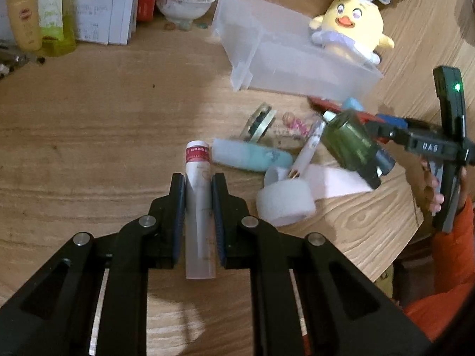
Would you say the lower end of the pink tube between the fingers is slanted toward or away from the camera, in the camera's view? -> toward the camera
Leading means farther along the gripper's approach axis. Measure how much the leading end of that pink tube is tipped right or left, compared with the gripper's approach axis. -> left by 1°
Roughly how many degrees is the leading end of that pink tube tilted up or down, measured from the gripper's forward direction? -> up by 36°
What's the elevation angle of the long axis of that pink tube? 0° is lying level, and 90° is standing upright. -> 3°
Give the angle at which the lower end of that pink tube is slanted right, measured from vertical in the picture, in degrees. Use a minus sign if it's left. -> 1
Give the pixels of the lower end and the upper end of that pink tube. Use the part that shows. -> (200, 279) and (198, 140)
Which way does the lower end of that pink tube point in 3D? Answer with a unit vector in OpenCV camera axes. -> x=0.10, y=0.90, z=-0.41
